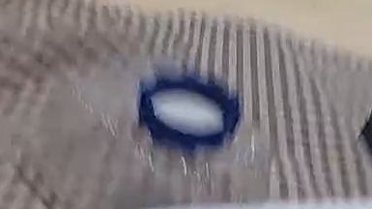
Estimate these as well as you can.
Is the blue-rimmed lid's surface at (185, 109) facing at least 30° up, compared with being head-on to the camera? Yes
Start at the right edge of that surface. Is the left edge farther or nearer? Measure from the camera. Nearer
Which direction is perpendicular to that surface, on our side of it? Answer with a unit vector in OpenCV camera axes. x=0.16, y=-0.81, z=-0.56
